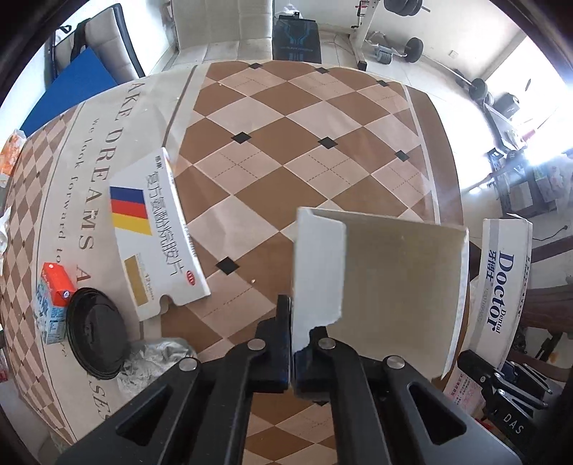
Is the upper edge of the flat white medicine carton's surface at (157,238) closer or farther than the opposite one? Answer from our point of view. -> Farther.
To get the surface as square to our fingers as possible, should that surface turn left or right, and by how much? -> Turn it 6° left.
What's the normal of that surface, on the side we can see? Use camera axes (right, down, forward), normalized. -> x=0.10, y=-0.21, z=-0.97
